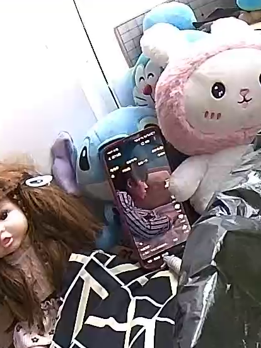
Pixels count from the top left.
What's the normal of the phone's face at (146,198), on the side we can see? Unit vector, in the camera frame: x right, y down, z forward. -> [-0.35, 0.01, -0.94]
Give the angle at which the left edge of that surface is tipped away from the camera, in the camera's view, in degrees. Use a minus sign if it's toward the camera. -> 19
